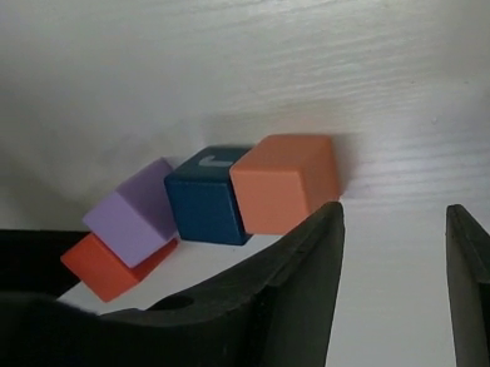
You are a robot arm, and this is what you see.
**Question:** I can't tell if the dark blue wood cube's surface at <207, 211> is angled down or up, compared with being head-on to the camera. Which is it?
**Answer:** down

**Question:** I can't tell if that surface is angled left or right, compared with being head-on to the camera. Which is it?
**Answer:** left

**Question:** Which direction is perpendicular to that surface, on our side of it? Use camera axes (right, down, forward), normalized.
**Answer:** [-0.47, 0.46, -0.75]

